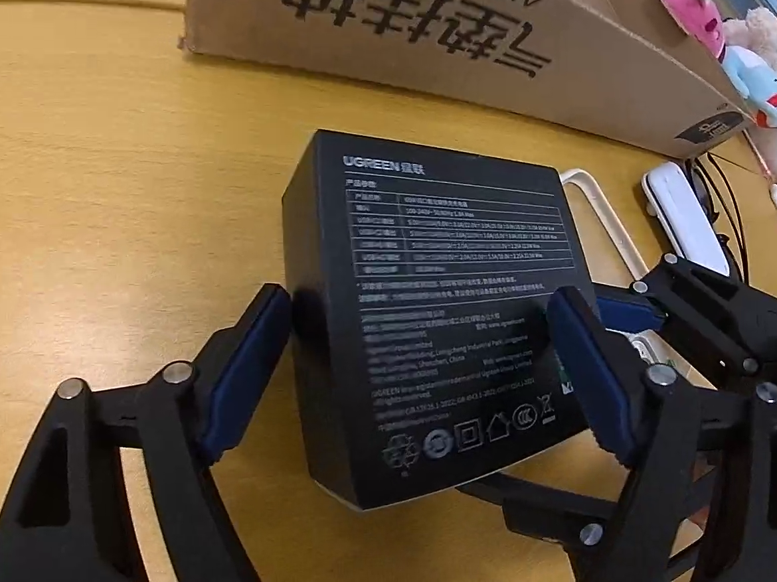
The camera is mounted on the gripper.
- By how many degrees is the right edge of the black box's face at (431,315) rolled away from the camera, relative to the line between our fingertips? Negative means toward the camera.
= 27
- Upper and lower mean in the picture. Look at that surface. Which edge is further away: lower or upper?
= Upper.
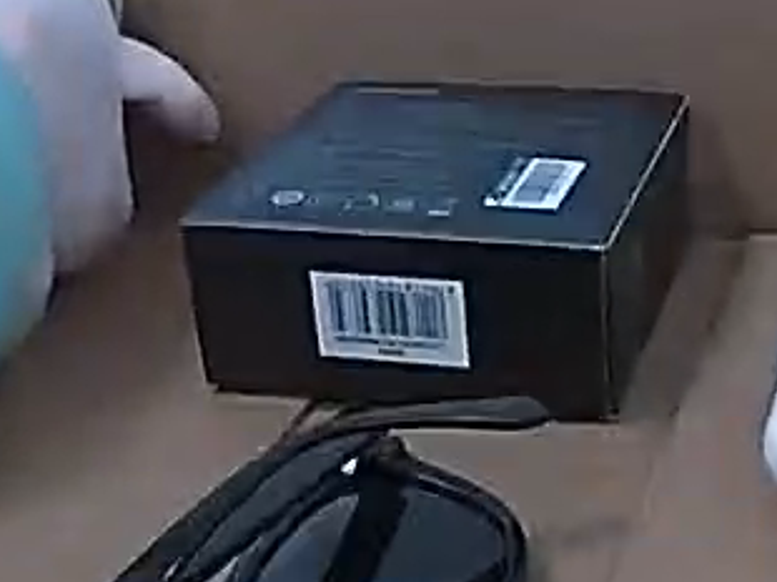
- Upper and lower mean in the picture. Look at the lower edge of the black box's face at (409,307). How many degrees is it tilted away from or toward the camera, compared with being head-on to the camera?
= 25° away.
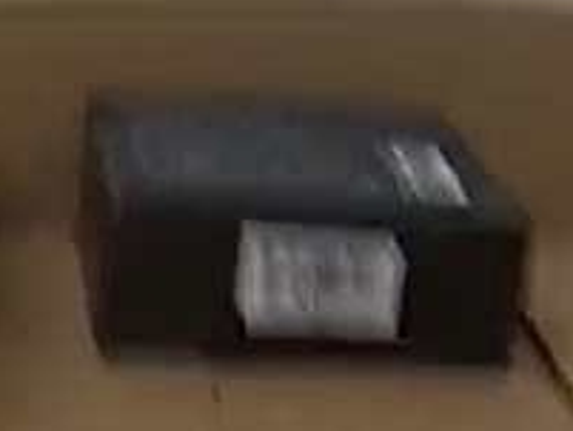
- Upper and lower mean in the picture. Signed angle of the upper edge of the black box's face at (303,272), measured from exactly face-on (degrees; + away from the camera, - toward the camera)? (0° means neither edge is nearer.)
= -16
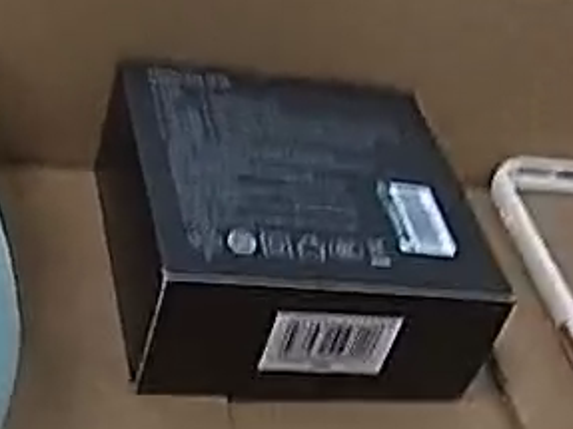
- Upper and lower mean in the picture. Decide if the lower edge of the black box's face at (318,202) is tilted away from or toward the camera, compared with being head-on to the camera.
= Toward.
